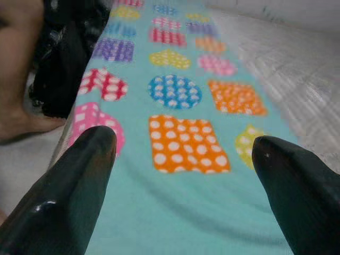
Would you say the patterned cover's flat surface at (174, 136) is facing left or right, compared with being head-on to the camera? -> right
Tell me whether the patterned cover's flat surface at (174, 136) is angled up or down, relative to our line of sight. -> up
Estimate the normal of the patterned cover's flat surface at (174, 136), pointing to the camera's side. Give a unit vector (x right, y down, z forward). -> (0.17, -0.72, -0.67)
